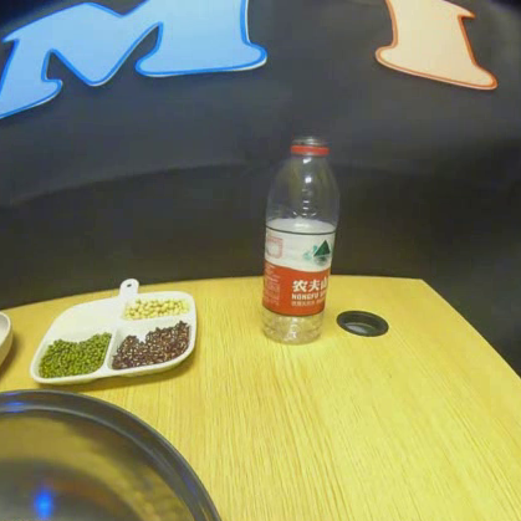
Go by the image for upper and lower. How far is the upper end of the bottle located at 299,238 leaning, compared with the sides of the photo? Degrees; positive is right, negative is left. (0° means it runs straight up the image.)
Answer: 6
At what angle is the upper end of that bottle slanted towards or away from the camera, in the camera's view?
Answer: 7 degrees towards the camera.
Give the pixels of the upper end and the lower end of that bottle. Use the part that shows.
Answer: 309,137 and 288,342
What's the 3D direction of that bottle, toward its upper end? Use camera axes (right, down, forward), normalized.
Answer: x=0.05, y=-0.98, z=-0.19
